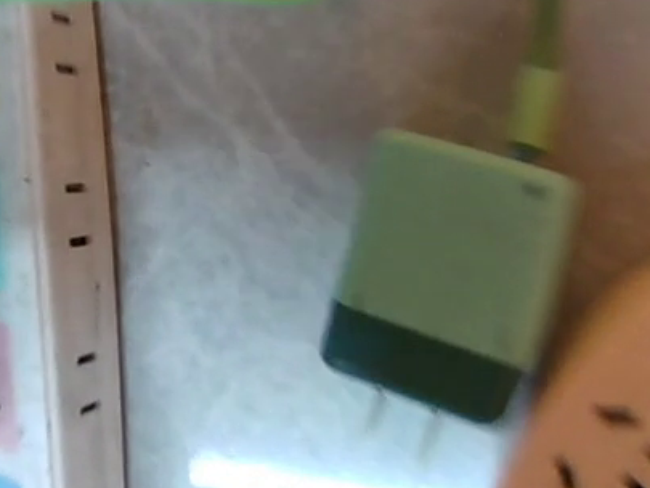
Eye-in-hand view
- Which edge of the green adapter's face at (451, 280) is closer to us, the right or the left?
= The right edge.
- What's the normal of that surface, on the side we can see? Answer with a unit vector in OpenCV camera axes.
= (-0.37, 0.04, -0.93)
